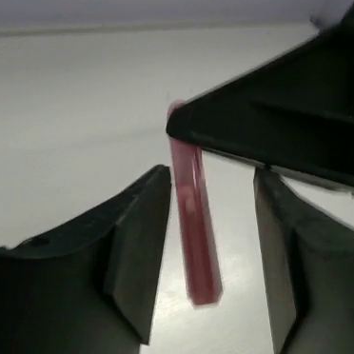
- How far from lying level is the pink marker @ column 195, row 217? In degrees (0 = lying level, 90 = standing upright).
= 31°
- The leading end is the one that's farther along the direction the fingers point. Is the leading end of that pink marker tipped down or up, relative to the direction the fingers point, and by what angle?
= up by 28°
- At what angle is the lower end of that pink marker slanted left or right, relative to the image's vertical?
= right by 8°
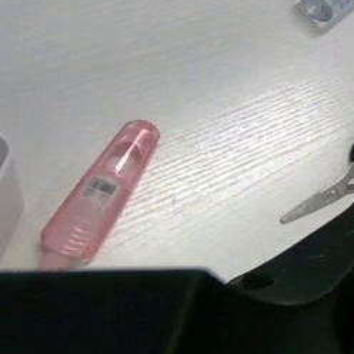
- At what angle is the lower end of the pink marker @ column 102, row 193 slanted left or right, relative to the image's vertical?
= left by 33°
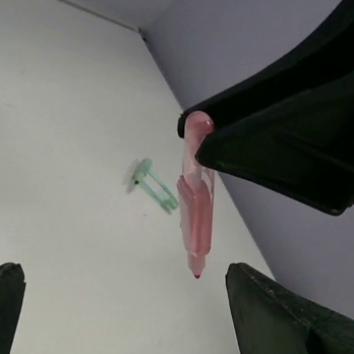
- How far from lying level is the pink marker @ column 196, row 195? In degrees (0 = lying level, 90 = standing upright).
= 37°
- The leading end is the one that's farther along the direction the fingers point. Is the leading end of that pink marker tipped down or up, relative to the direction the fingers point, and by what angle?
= up by 73°
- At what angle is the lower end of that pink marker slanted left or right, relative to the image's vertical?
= right by 3°
